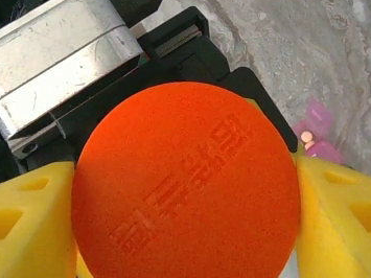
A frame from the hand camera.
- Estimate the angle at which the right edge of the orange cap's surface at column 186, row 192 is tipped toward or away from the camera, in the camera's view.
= 1 deg away from the camera
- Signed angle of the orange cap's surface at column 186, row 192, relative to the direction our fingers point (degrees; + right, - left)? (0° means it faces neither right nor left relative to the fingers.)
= 1
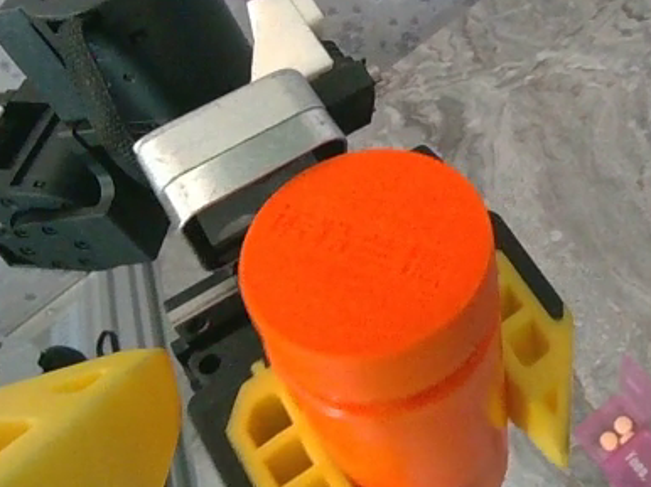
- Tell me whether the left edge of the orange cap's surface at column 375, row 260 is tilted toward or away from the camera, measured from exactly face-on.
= away from the camera
